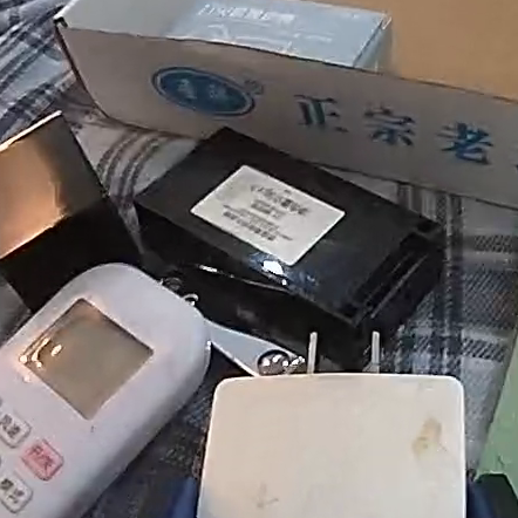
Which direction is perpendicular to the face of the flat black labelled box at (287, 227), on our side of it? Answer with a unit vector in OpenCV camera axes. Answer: (-0.16, -0.66, -0.74)
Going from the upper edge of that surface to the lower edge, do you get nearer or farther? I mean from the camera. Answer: nearer
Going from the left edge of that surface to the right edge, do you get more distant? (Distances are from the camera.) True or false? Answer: false
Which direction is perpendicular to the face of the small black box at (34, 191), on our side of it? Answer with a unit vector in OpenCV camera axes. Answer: (-0.22, -0.60, -0.77)
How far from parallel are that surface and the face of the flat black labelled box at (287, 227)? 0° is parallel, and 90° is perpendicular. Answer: 5°
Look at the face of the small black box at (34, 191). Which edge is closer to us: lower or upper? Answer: lower
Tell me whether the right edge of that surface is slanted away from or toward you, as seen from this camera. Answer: toward
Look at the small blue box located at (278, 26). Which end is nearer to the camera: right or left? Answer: right
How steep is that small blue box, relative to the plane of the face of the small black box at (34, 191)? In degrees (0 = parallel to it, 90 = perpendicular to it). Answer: 3°
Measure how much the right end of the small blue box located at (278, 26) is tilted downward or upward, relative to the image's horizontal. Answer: 8° down
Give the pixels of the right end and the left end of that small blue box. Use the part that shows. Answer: (386, 43) and (169, 13)
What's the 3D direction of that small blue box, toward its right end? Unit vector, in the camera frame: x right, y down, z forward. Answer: (0.88, 0.25, -0.39)
